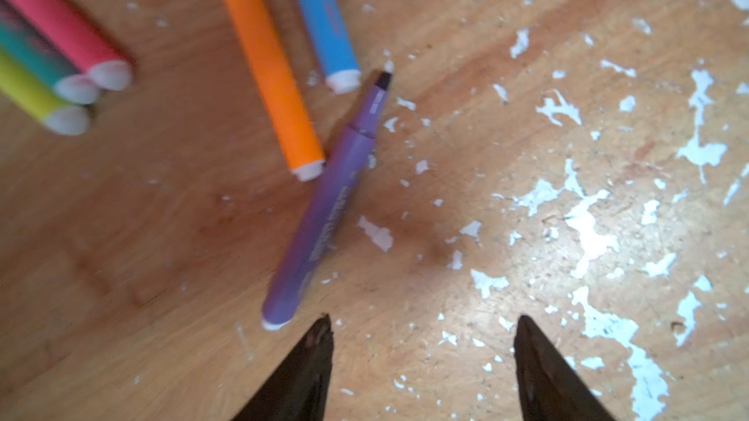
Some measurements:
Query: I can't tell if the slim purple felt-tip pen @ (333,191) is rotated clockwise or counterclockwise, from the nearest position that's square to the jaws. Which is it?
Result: CW
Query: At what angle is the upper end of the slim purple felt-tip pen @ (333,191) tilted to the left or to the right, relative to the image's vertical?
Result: right by 25°
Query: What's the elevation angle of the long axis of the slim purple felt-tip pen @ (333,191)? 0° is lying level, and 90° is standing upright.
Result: 2°
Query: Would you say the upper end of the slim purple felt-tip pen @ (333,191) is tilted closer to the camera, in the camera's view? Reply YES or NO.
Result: YES
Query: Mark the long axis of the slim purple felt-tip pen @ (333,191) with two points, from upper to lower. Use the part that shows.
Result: (389,73) and (268,329)
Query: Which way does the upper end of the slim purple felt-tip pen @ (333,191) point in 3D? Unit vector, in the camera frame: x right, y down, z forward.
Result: (0.44, -0.85, -0.30)
